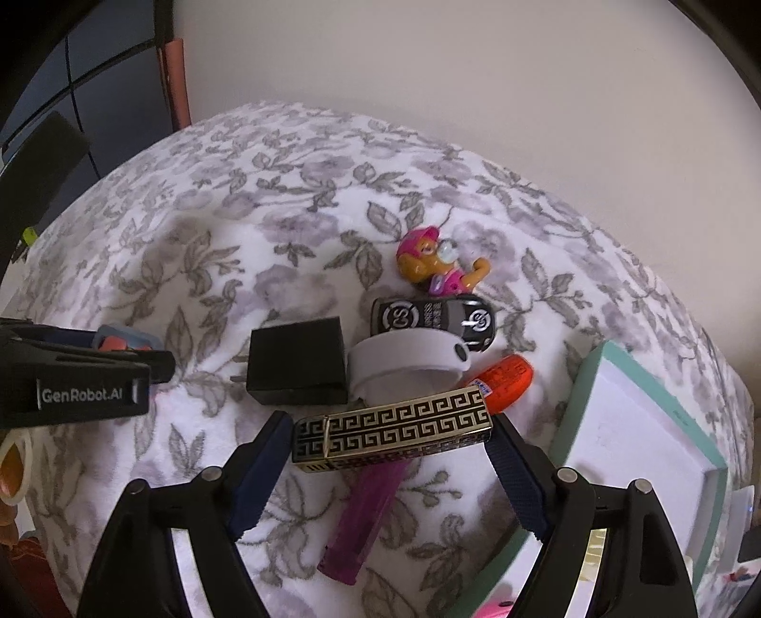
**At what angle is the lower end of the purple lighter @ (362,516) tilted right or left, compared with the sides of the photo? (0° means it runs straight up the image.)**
25 degrees left.

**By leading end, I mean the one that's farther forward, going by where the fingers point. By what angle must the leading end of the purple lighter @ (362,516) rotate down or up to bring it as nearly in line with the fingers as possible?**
Turn it 42 degrees down.

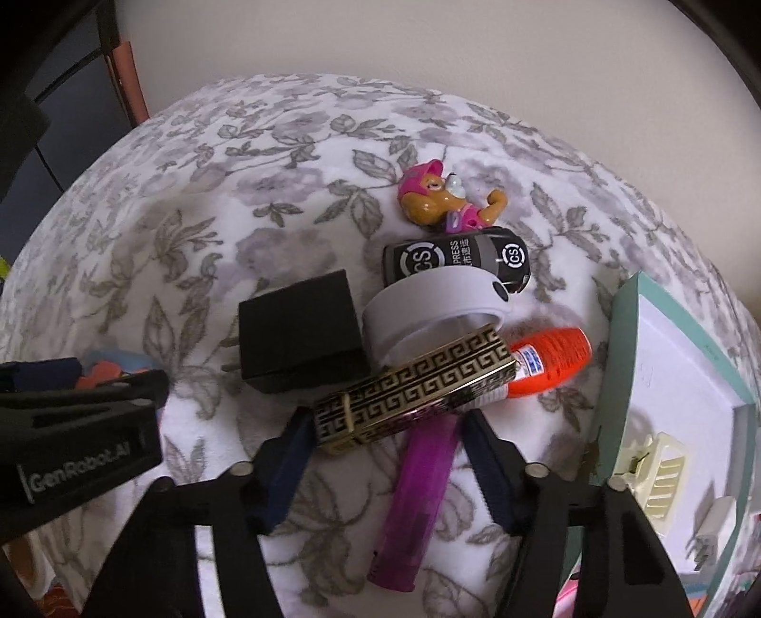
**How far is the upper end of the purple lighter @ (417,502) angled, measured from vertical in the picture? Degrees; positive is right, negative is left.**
16

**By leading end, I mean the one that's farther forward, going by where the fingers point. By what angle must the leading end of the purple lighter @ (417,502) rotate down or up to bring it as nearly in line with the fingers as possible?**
Turn it 50 degrees down.

